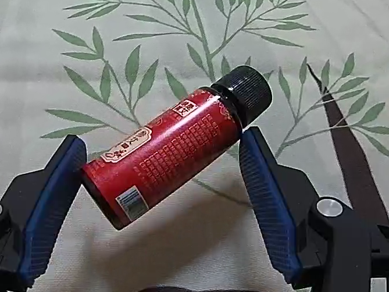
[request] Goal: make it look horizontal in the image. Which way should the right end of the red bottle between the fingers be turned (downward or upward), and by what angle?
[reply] turn it 37 degrees downward
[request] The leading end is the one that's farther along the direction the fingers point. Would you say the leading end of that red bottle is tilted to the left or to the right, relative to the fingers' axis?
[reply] to the right
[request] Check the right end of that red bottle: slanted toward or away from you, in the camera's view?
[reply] away from me
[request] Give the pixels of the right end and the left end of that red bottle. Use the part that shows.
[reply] (264, 77) and (96, 203)
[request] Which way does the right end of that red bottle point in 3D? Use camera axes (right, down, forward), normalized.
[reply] x=0.74, y=-0.58, z=0.32
